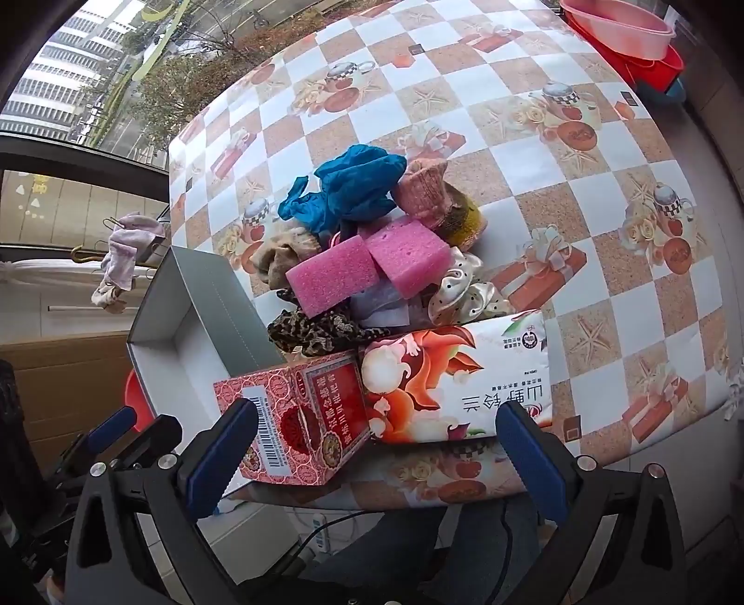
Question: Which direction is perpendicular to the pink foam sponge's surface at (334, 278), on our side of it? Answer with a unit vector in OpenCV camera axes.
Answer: (0.31, 0.04, -0.95)

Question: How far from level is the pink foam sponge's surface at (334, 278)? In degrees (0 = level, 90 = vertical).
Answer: 38°

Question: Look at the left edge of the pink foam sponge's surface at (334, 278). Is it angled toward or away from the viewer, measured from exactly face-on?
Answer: toward

